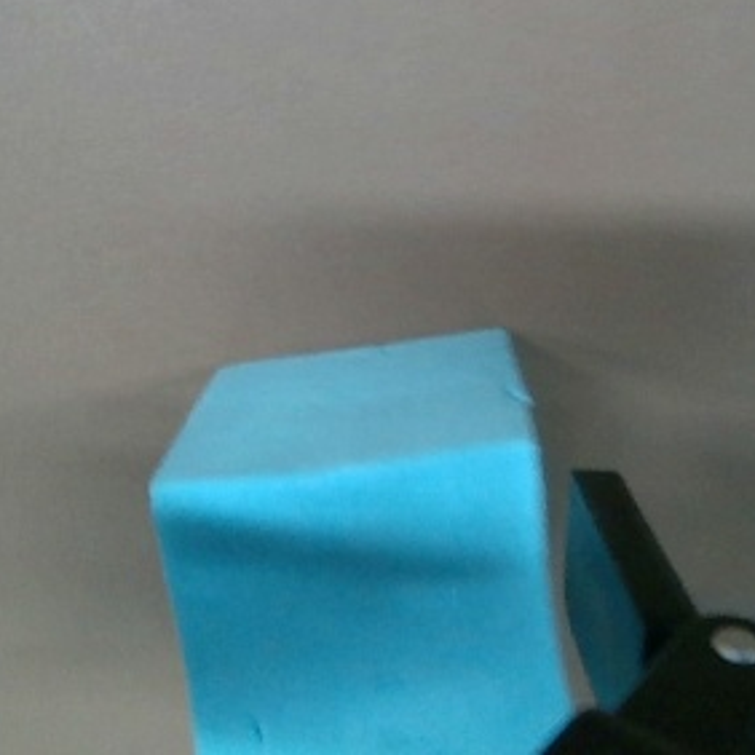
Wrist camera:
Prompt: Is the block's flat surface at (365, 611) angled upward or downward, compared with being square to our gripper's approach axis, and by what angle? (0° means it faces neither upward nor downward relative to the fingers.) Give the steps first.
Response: Normal (right, down, forward): (-0.03, 0.30, -0.95)
Fingers: (-0.04, -0.35, 0.93)
Result: 3 deg up

